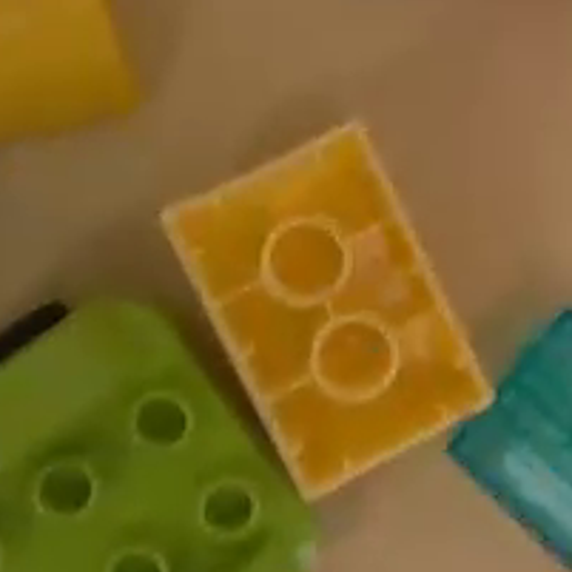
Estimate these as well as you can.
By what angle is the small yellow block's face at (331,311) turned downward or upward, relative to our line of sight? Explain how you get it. Normal (right, down, forward): [-0.05, 0.02, -1.00]
Result: Down by 2°
